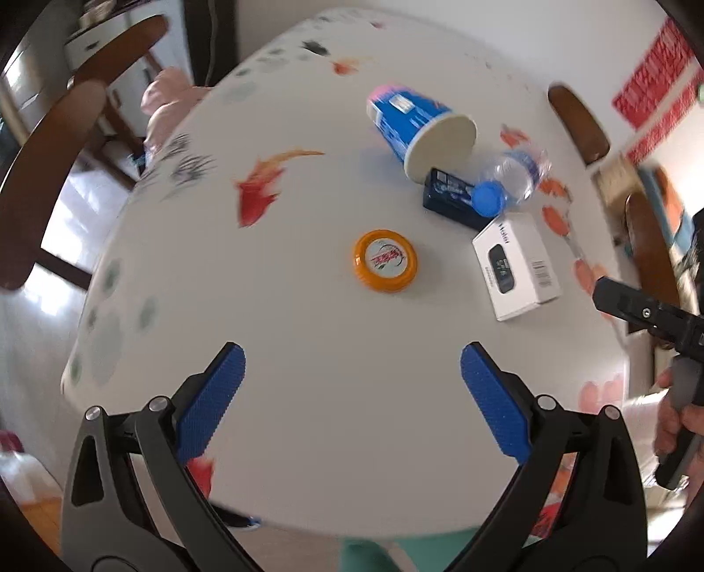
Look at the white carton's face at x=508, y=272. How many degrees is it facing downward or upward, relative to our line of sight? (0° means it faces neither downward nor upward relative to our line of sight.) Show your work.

Normal (right, down, forward): (-0.97, 0.14, -0.22)
Result: 10° downward

